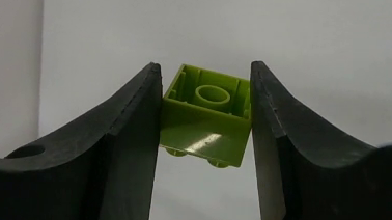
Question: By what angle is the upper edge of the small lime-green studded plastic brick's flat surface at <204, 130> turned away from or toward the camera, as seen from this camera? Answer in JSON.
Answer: {"direction": "toward", "degrees": 26}

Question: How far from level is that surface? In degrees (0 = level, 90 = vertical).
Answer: 43°

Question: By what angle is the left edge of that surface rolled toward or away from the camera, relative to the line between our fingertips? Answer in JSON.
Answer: {"direction": "away", "degrees": 2}

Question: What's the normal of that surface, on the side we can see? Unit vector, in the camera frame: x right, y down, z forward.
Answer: [-0.09, 0.39, -0.92]

